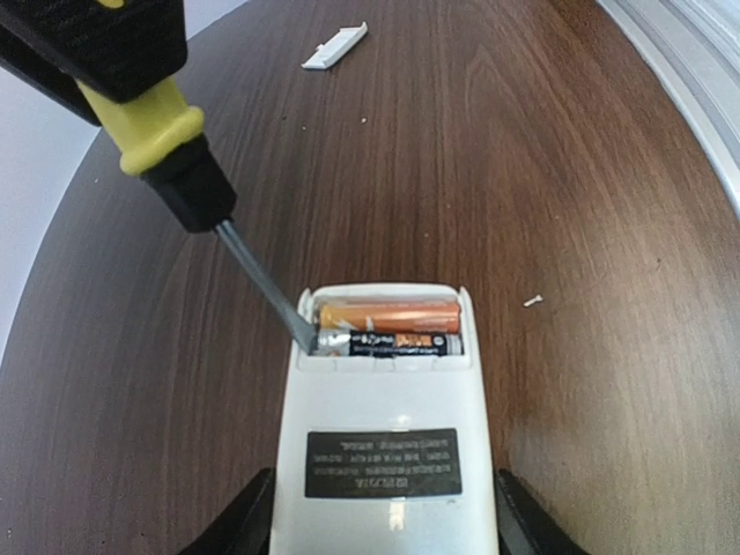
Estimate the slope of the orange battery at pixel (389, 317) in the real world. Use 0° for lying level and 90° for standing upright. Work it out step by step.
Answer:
Ends: right (459, 317); left (319, 316)
Axis, left to right (right, down, forward): x=1.00, y=0.00, z=-0.07
Up: x=-0.42, y=-0.43, z=-0.80
Result: 21°
